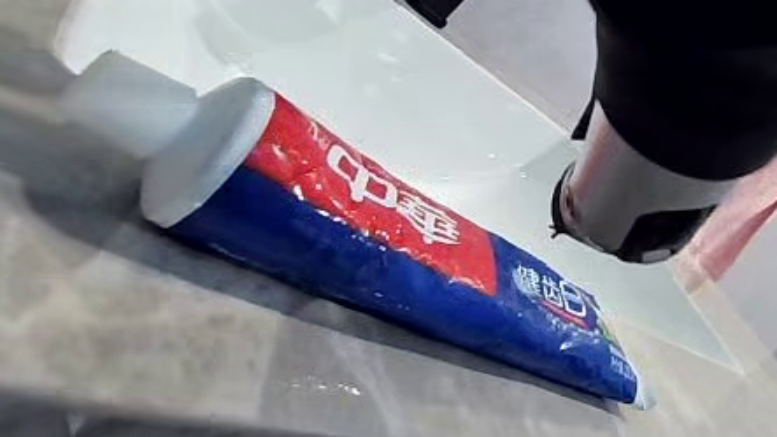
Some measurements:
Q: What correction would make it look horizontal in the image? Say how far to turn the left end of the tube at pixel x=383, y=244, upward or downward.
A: Turn it down by 27 deg
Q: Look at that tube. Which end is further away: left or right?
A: Right
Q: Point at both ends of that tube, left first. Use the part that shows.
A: x=71, y=83 and x=655, y=384
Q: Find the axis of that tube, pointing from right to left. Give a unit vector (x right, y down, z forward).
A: x=-0.72, y=-0.43, z=-0.55
